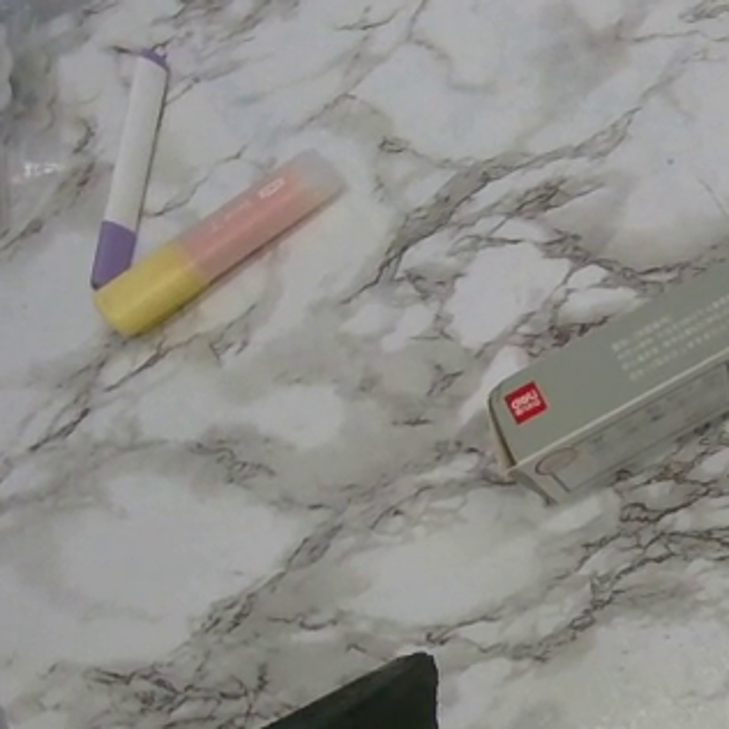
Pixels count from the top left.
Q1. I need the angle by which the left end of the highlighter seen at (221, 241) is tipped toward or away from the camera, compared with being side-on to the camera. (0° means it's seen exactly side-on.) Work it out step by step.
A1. Ends: left (107, 322); right (330, 165)
Axis, right to left (right, down, forward): x=-0.78, y=0.62, z=0.07
Result: away by 6°

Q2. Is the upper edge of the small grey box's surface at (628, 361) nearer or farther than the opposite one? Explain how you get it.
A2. Normal (right, down, forward): x=-0.43, y=-0.36, z=-0.83
Result: farther

